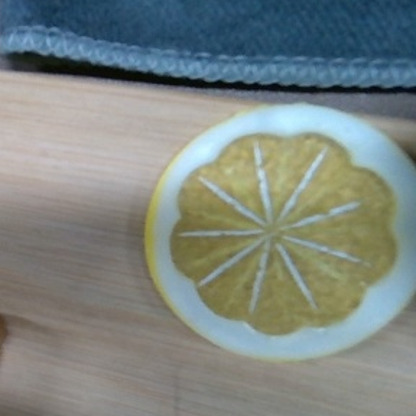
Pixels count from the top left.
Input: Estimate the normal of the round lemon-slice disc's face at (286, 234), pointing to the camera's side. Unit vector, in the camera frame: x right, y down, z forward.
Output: [0.08, 0.06, -0.99]
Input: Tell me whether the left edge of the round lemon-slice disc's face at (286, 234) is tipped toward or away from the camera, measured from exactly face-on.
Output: toward the camera
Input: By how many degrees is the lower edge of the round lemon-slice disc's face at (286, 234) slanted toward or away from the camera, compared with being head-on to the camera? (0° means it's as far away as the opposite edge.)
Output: 6° away from the camera
